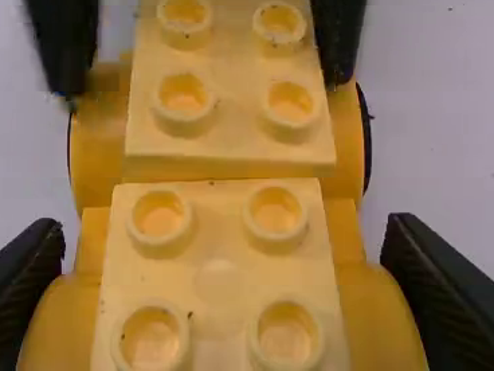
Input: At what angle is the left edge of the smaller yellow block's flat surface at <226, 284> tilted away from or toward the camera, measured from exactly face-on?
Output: 0°
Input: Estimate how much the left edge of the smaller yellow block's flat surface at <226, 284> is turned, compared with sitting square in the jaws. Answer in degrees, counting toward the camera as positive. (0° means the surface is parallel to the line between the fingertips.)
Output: 1
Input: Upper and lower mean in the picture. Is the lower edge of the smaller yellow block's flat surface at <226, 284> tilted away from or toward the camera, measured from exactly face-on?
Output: toward the camera
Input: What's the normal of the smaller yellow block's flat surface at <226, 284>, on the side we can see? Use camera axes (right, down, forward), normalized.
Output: [0.03, -0.52, -0.85]
